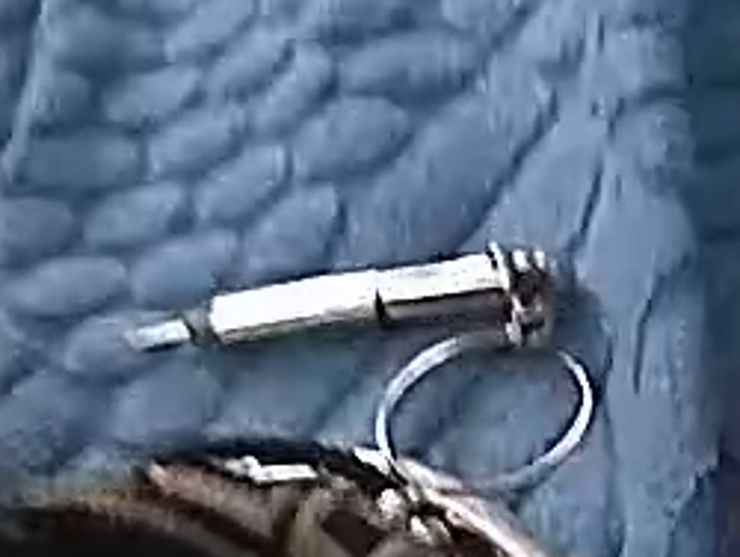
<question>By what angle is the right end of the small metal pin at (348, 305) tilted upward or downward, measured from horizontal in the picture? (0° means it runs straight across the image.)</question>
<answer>6 degrees up</answer>
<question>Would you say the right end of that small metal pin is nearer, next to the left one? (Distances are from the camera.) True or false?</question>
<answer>True</answer>
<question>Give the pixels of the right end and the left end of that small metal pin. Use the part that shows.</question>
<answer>(572, 281) and (124, 331)</answer>
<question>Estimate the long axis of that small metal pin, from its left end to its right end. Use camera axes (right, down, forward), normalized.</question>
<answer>x=0.86, y=-0.10, z=-0.49</answer>
